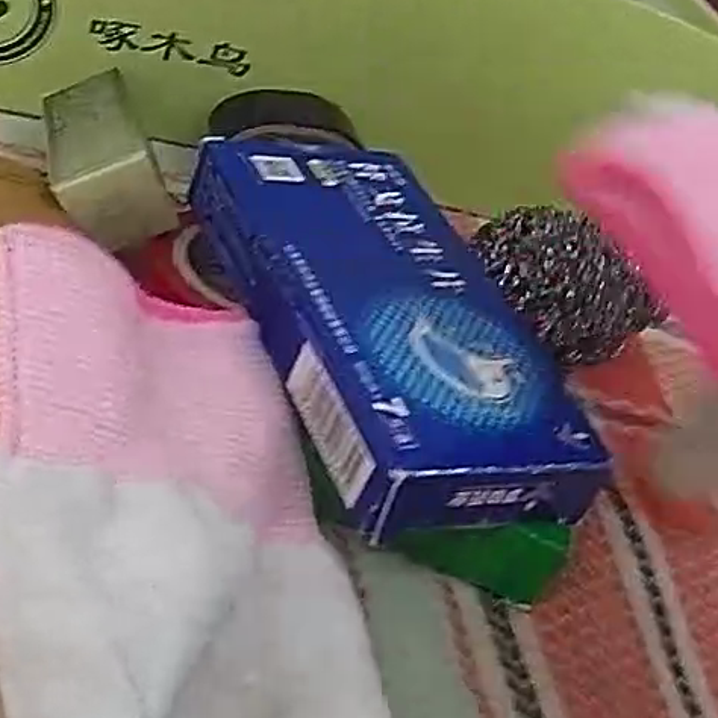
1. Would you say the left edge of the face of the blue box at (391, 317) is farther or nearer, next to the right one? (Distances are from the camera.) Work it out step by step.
Normal (right, down, forward): (0.35, -0.72, -0.60)
Result: nearer
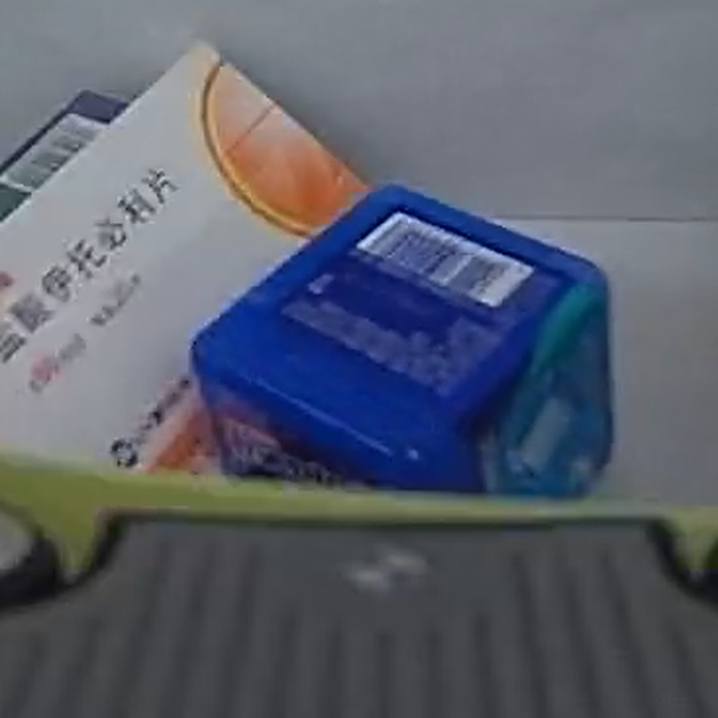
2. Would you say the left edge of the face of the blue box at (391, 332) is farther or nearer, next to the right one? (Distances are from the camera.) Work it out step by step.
Normal (right, down, forward): (-0.14, -0.70, -0.70)
Result: farther
